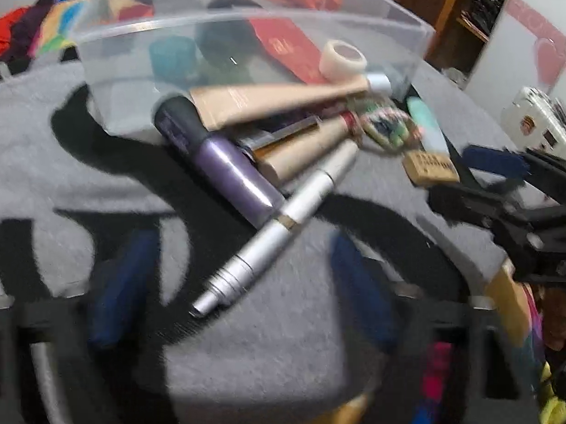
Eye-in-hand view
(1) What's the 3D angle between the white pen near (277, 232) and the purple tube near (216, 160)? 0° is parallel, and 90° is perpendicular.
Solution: 85 degrees
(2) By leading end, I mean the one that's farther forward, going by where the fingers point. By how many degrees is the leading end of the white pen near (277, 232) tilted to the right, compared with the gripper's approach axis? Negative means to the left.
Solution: 43
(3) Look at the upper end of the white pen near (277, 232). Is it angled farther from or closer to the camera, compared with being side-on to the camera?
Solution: Farther
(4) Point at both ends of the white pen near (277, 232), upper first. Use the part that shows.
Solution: (354, 140) and (194, 317)
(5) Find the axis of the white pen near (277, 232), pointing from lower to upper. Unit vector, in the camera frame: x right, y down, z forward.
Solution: [0.56, -0.61, 0.56]
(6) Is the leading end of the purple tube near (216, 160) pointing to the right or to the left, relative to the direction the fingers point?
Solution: Left
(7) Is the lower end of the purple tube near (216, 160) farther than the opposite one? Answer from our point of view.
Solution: No
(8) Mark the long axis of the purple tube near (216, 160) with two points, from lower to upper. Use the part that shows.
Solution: (272, 215) and (161, 103)
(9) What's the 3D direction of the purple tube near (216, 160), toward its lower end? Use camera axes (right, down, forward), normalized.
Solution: [0.71, 0.69, -0.11]
